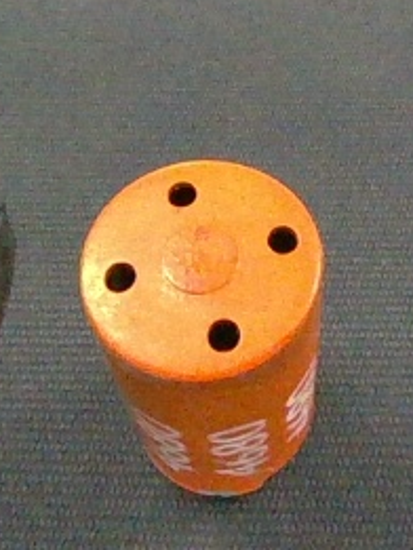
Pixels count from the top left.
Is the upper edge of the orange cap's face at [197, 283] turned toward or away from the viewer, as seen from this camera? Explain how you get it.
Normal (right, down, forward): (-0.03, -0.49, -0.87)
Result: Away

